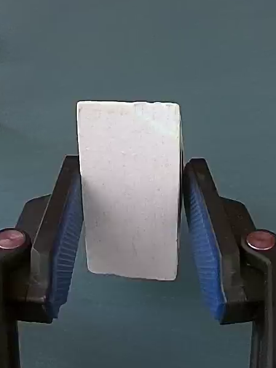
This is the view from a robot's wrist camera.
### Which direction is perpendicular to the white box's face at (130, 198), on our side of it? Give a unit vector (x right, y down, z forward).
x=-0.18, y=0.34, z=-0.92

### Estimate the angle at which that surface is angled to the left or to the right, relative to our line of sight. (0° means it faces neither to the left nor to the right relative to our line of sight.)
12° to the left

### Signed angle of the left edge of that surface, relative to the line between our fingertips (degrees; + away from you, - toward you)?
11

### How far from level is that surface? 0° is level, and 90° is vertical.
47°

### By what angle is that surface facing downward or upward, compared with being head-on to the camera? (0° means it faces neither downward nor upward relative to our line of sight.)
23° downward

